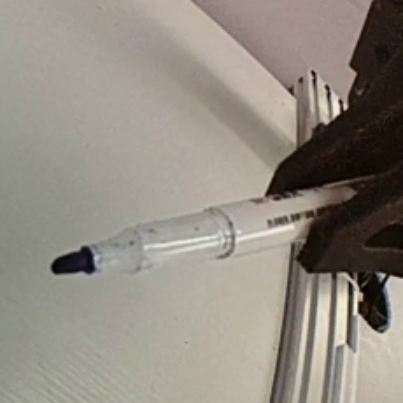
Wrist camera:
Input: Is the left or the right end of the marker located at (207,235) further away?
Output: right
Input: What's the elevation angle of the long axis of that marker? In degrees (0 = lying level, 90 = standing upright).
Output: 15°
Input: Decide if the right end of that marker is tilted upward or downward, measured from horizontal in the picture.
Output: up
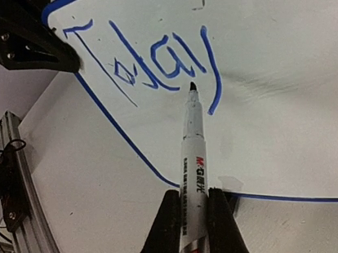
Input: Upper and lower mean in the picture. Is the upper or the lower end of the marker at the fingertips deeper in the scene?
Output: upper
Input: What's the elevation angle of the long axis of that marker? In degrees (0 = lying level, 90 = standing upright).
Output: 17°
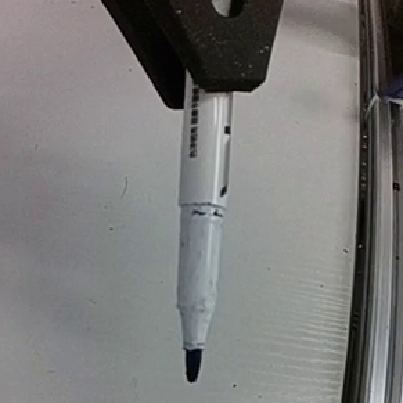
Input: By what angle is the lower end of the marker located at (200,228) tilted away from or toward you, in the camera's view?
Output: toward by 2°
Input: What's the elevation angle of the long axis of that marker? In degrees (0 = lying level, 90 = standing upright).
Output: 30°
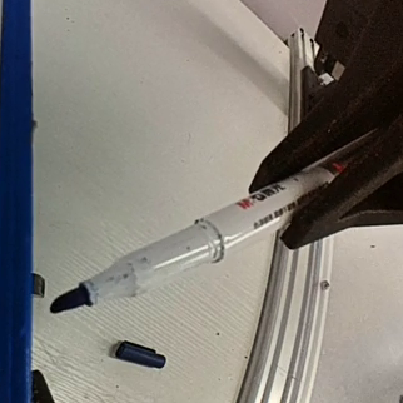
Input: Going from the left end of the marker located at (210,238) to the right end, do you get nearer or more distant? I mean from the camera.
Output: more distant
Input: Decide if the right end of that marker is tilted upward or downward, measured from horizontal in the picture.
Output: up
